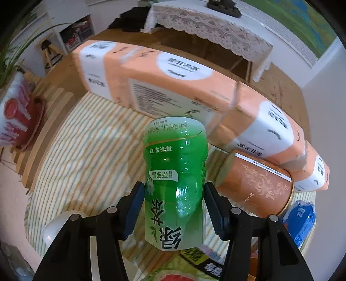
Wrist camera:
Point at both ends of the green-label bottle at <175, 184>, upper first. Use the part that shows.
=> <176, 116> and <173, 250>
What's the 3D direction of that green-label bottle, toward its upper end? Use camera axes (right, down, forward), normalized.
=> (0.02, -0.97, 0.24)
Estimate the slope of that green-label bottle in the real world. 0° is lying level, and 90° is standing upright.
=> 7 degrees
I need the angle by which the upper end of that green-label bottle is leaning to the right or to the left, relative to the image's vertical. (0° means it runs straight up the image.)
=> 1 degree right
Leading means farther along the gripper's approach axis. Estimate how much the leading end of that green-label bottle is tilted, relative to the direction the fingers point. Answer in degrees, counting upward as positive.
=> 65
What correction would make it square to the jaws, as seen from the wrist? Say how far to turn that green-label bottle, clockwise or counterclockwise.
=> turn it 1 degree CCW
